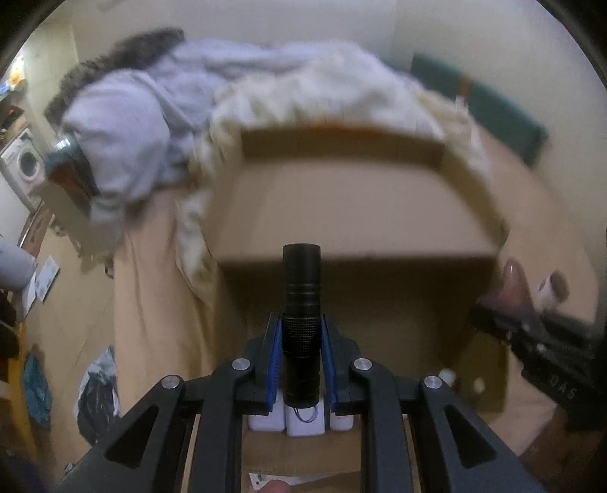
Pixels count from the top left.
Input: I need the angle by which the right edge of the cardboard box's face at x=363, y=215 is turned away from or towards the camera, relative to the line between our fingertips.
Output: towards by 1 degree
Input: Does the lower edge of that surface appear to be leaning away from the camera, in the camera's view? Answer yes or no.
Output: no
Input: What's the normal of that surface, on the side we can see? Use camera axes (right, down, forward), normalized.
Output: x=0.01, y=-0.67, z=-0.74
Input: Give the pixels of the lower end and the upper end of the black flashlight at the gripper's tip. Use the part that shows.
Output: x=299, y=408 and x=304, y=243
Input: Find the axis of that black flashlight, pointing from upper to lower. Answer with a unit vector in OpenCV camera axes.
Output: x=-0.03, y=0.99, z=-0.15
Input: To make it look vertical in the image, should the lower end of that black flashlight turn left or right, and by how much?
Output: turn it right by 2 degrees
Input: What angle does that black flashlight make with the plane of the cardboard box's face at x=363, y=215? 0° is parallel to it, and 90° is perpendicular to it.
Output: 34 degrees
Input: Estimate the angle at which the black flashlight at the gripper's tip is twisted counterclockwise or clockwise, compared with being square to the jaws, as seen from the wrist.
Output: clockwise by 1 degree
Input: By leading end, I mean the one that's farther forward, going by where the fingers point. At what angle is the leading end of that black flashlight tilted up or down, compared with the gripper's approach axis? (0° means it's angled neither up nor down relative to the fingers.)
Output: up by 69 degrees
